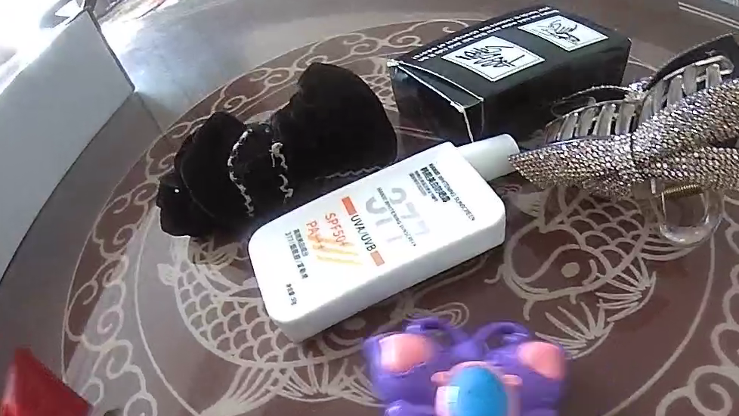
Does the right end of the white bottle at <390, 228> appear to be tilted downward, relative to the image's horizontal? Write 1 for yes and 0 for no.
0

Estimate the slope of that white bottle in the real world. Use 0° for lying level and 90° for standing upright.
1°

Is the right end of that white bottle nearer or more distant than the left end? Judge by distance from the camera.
more distant

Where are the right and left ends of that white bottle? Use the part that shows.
<524, 161> and <264, 307>

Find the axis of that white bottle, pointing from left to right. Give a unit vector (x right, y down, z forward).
[0.86, -0.48, 0.16]

